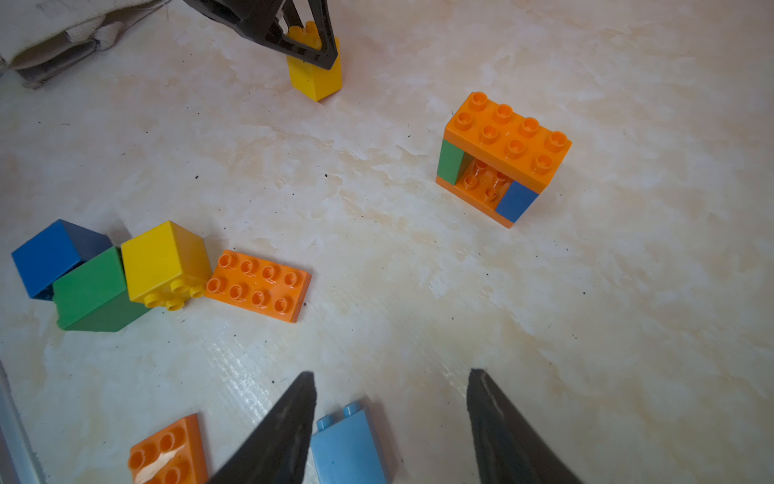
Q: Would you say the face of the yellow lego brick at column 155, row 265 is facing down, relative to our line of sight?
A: no
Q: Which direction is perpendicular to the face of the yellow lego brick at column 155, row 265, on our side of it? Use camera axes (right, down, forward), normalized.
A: (-0.06, -0.33, -0.94)
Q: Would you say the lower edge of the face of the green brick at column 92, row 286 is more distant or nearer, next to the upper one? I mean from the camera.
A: nearer
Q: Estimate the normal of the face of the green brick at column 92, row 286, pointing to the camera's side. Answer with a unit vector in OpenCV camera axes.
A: (-0.03, -0.33, -0.94)
